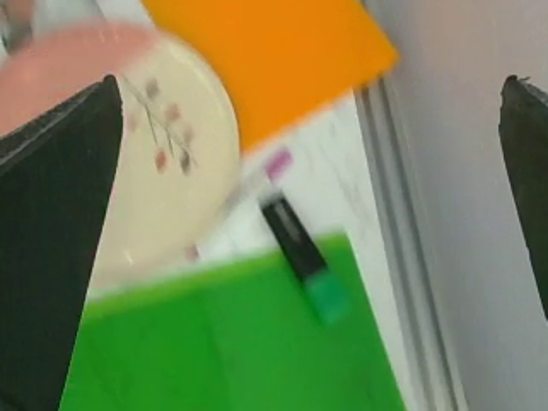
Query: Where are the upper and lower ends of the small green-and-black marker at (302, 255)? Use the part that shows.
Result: (267, 194) and (340, 319)
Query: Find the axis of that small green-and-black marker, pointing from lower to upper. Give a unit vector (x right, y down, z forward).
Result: (-0.52, -0.85, 0.10)
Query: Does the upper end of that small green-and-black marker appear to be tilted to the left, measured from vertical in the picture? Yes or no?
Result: yes
